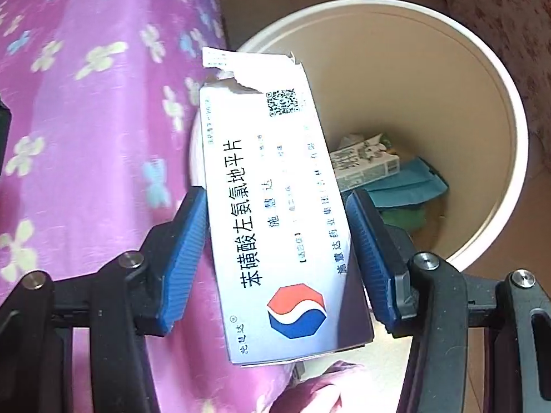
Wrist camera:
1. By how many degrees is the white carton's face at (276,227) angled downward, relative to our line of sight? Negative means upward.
-16
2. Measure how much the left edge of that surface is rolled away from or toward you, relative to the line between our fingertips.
2° away
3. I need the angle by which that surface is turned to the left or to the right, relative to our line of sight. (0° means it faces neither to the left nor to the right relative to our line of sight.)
2° left
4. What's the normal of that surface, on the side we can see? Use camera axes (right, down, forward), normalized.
x=-0.04, y=-0.34, z=-0.94
